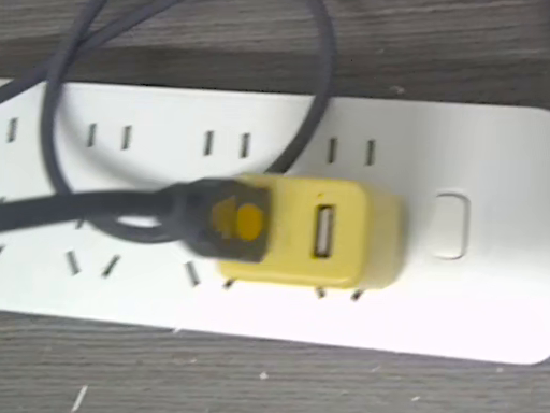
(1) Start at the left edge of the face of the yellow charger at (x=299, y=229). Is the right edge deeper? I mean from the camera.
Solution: no
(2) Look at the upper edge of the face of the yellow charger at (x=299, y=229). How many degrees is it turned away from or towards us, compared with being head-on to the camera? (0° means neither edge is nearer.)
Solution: away from us by 3 deg
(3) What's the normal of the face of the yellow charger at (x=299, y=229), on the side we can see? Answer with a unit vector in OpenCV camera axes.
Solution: [-0.25, -0.08, -0.96]
